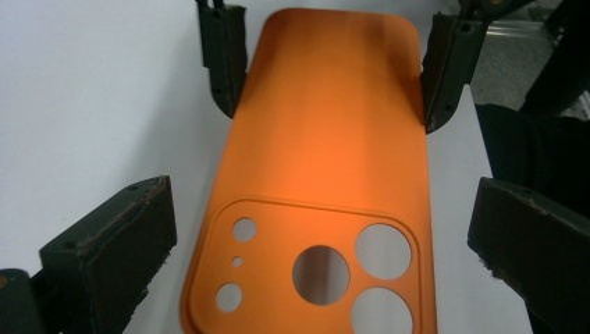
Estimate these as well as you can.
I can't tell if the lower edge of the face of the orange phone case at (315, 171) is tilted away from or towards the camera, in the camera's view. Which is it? Towards
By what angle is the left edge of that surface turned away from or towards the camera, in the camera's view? Towards by 5 degrees
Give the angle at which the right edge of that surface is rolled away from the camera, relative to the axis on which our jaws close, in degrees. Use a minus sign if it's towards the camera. 1
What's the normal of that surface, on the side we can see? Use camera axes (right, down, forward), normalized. x=0.02, y=-0.51, z=-0.86
